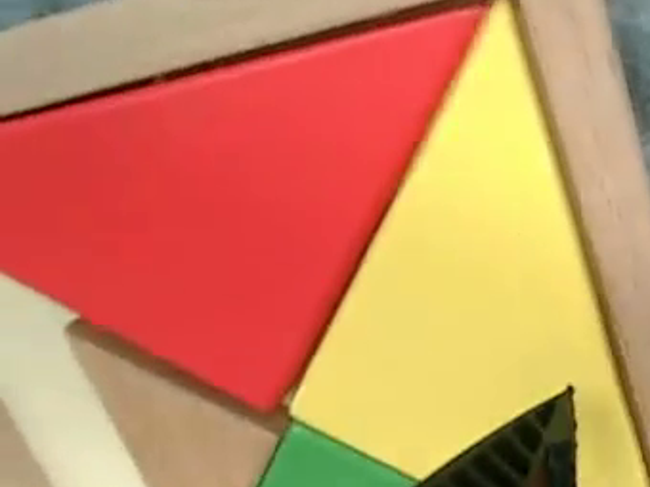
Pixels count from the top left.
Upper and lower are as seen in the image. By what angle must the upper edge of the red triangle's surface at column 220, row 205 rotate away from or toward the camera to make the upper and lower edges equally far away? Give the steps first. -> Normal (right, down, forward): (-0.31, 0.36, -0.88)
Result: turn it away from the camera by 21 degrees
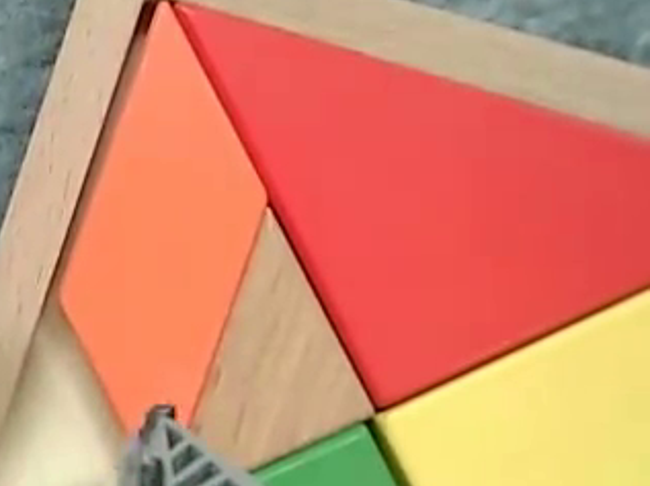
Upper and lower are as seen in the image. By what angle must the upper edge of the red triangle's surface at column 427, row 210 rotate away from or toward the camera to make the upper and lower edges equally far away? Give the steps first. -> Normal (right, down, forward): (0.22, -0.12, -0.97)
Result: turn it toward the camera by 9 degrees
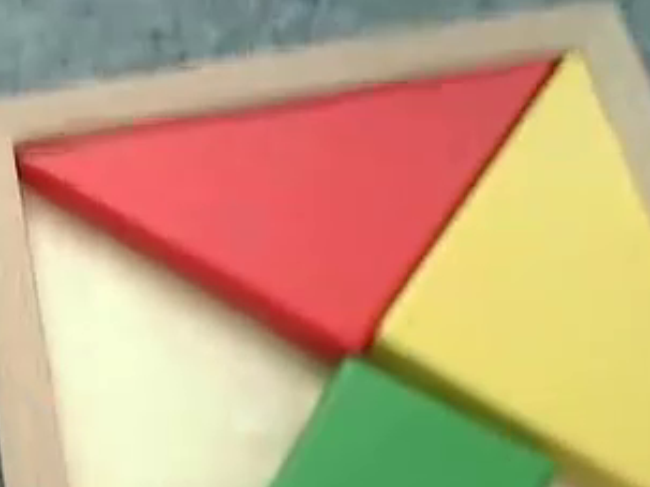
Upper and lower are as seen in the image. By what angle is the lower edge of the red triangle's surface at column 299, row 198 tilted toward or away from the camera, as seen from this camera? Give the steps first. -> Normal (right, down, forward): (0.16, -0.51, -0.85)
Result: toward by 33 degrees
